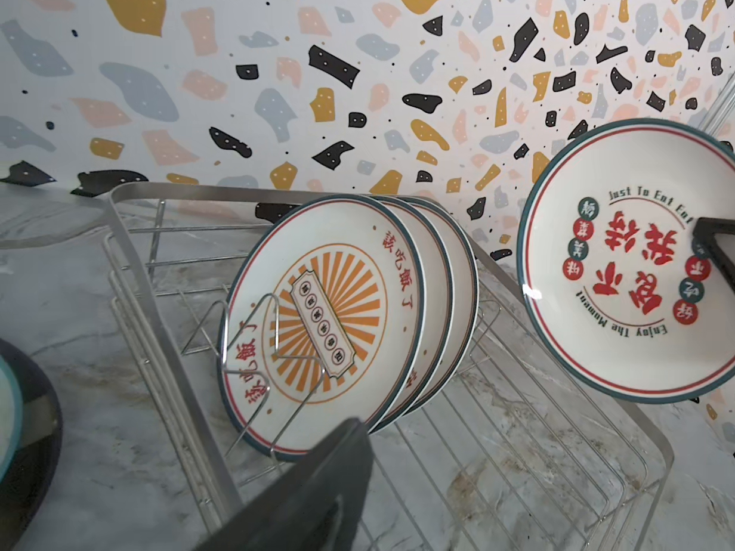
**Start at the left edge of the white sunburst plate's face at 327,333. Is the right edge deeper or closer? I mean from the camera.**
closer

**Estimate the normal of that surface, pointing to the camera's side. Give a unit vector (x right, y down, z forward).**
[-0.63, -0.17, -0.76]

